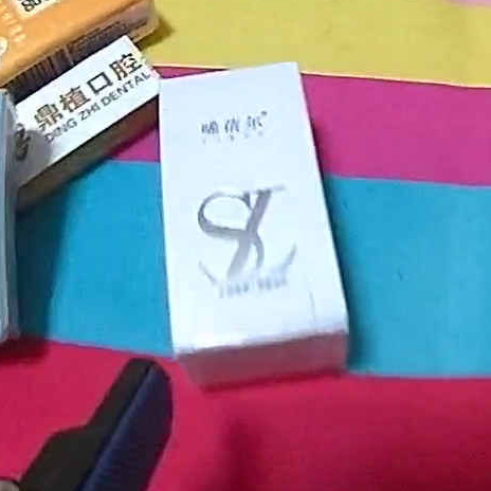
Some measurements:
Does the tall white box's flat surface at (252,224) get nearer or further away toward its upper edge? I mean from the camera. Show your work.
Normal (right, down, forward): [-0.11, -0.44, -0.89]
Result: Further away
